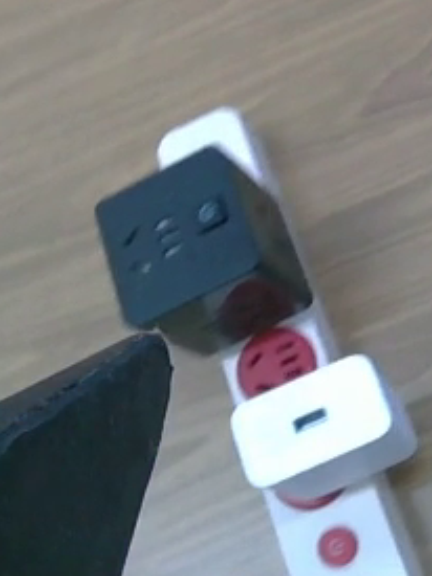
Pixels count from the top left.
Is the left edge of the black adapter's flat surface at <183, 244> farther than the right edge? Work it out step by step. Normal (right, down, forward): [-0.45, -0.27, -0.85]
Result: yes
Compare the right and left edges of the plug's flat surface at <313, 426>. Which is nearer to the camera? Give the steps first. Normal (right, down, forward): [-0.38, -0.31, -0.87]
Result: right
